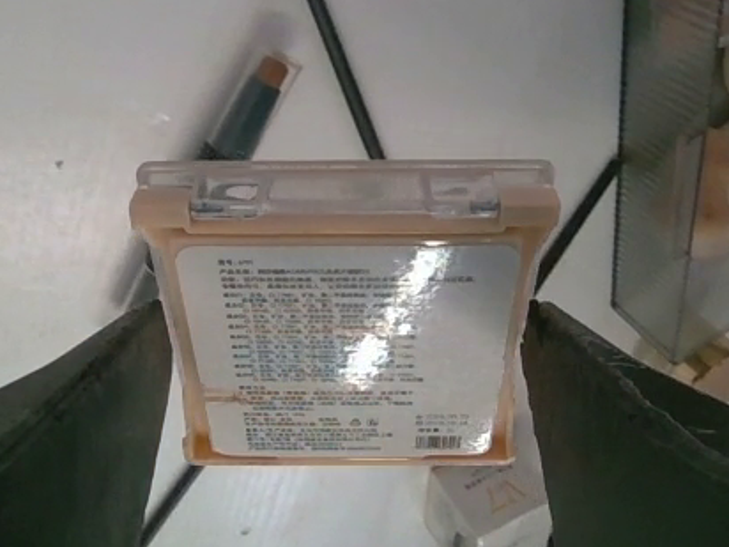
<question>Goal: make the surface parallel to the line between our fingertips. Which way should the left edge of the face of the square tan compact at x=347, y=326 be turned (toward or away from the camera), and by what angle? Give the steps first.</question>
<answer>Normal (right, down, forward): [0.02, 0.66, -0.75]
Line between the fingertips: [1.00, -0.01, 0.01]
Result: Turn it 1° away from the camera</answer>
